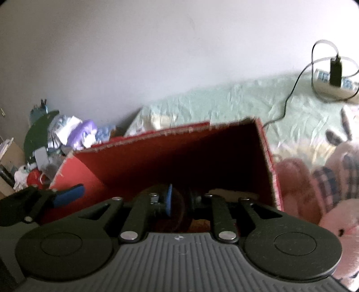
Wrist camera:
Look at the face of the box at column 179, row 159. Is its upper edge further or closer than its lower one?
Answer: closer
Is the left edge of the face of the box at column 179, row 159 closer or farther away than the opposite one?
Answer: farther away
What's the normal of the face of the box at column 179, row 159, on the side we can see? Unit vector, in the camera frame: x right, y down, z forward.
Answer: [-0.17, 0.69, -0.71]
